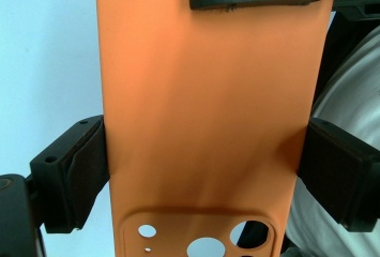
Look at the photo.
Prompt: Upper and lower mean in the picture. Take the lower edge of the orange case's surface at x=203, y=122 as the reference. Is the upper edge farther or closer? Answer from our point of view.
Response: Closer

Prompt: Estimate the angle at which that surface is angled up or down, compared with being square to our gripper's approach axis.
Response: 1° down

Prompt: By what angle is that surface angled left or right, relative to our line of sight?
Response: 4° right

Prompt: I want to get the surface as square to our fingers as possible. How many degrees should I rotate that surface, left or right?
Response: Turn it 1° right

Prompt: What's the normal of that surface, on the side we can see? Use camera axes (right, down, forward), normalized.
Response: [0.00, 0.31, -0.95]

